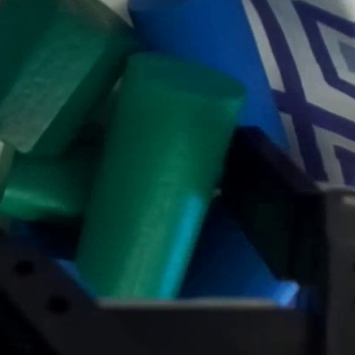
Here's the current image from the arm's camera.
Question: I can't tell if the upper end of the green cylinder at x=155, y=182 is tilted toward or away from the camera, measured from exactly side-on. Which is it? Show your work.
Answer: Ends: upper x=193, y=64; lower x=115, y=303
Axis, lower to upper (right, down, forward): [0.31, -0.90, -0.32]
Result: toward the camera

